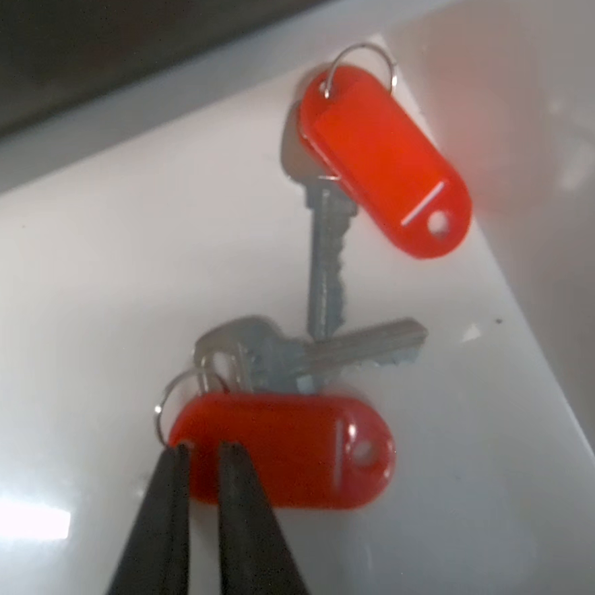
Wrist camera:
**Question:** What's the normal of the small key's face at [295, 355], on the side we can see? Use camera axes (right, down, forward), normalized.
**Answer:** (0.23, -0.04, -0.97)

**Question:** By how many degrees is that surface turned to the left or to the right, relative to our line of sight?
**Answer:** Right by 13°

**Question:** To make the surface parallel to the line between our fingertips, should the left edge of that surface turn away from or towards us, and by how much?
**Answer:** Turn it away from us by 1°

